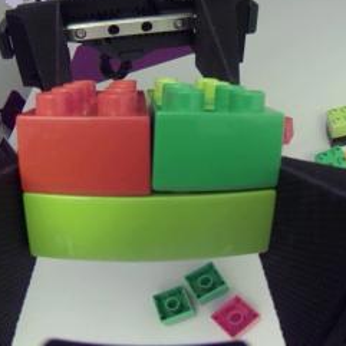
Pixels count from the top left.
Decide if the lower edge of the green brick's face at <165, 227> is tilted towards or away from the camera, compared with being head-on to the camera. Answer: Away from the camera
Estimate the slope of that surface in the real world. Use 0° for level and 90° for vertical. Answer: 68 deg
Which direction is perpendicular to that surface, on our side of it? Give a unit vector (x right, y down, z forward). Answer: (0.10, 0.42, -0.90)
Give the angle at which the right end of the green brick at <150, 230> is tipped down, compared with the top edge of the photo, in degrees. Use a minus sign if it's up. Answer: -1
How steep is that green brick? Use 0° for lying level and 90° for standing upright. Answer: 19 deg
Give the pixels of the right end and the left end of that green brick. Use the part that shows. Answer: <277, 219> and <22, 225>
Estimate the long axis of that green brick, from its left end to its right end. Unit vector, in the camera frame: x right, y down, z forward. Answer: (1.00, -0.03, 0.09)
